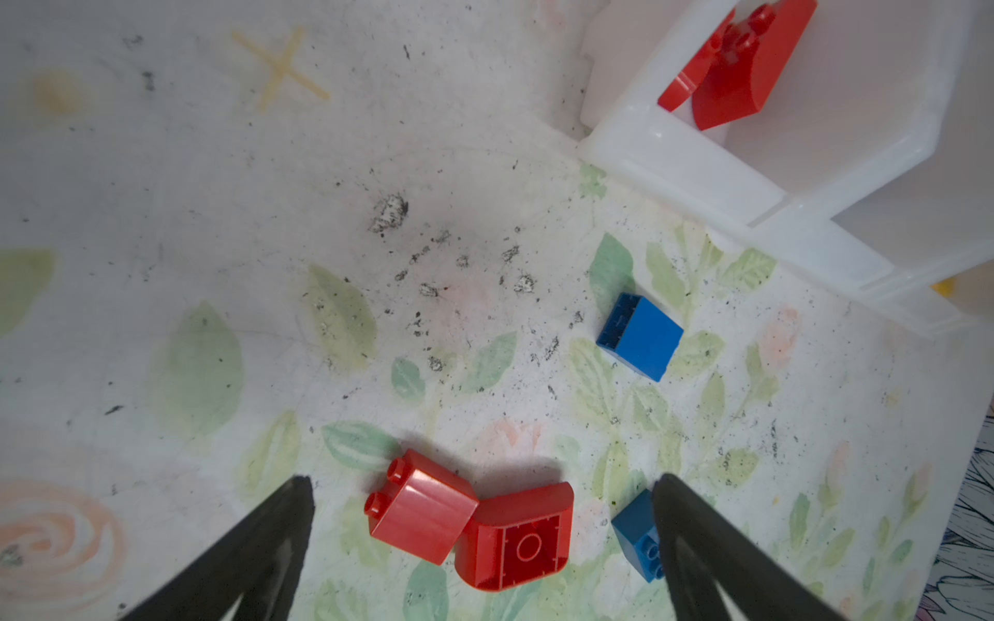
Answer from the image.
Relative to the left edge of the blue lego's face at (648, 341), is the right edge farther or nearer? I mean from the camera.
farther
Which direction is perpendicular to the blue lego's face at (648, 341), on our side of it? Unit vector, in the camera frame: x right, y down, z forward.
(0.36, 0.16, -0.92)
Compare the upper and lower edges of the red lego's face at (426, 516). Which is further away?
lower
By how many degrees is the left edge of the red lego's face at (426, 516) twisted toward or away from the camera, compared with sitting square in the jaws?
toward by 19 degrees
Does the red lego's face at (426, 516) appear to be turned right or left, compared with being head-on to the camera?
right
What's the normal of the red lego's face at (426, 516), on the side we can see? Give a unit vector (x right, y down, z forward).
(0.35, 0.17, -0.92)
